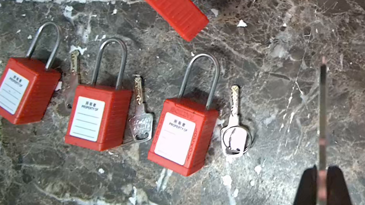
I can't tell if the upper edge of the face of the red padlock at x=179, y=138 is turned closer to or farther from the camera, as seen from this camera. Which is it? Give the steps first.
Normal (right, down, forward): [-0.59, 0.07, -0.81]
Result: Closer.
